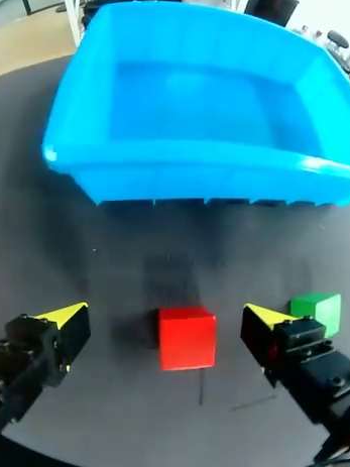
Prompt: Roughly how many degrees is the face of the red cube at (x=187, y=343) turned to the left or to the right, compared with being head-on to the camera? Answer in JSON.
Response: {"direction": "right", "degrees": 11}

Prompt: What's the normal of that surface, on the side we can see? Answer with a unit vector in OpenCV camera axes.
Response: [0.13, -0.19, -0.97]

